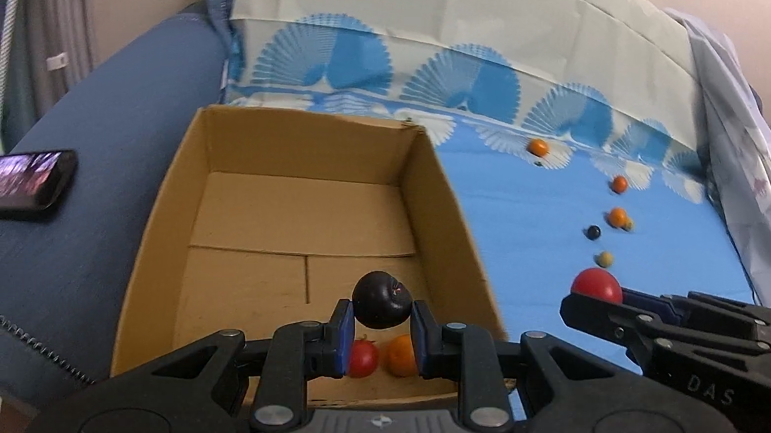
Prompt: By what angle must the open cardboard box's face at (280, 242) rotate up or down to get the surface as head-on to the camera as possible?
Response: Turn it 39° down

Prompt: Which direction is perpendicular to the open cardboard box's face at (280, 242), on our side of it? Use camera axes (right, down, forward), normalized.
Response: [0.24, -0.68, -0.69]

